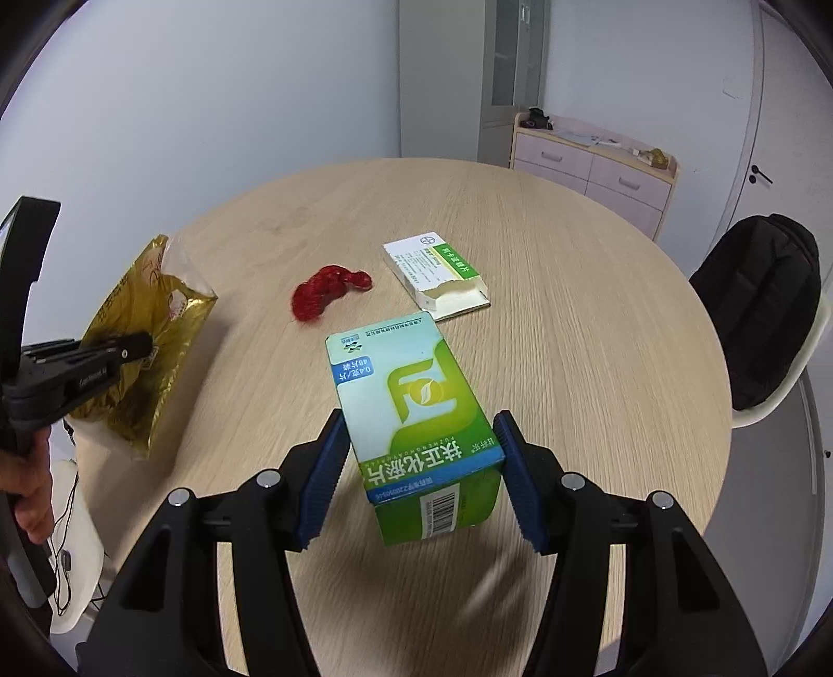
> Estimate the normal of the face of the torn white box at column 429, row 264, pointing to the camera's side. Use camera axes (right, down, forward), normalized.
x=-0.04, y=-0.69, z=-0.73
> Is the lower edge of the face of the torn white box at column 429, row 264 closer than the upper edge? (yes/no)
Yes
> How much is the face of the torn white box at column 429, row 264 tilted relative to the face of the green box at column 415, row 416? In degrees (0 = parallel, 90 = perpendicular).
4 degrees
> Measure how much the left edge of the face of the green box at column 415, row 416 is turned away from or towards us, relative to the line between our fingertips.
Towards by 1 degree
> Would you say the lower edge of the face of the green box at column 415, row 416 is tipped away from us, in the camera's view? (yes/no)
No
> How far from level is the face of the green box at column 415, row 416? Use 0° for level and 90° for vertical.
4 degrees
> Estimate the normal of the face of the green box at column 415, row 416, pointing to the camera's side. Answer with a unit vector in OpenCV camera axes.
x=0.00, y=-0.64, z=-0.77
